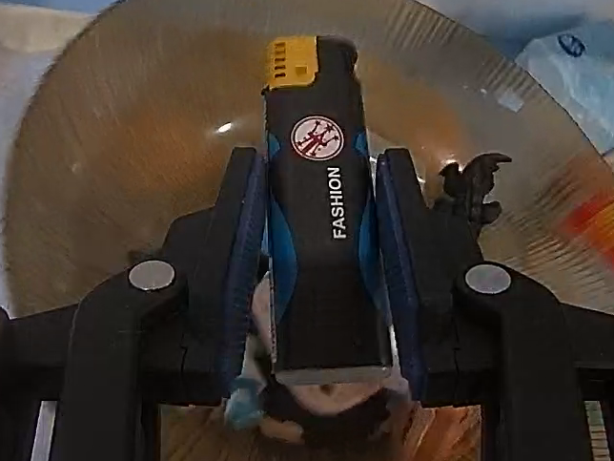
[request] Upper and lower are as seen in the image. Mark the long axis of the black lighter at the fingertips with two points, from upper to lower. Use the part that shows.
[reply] (308, 35) and (334, 383)
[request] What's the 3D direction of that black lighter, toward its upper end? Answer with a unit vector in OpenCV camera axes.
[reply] [-0.06, -0.95, 0.31]
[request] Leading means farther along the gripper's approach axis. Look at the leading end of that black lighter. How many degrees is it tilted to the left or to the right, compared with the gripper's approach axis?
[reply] 4 deg left.
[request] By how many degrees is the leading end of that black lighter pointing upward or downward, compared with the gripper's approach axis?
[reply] 36 deg up.
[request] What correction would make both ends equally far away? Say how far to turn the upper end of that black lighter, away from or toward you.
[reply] Turn it 22 deg toward me.
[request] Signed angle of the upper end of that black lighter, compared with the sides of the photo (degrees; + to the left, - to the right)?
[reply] 4
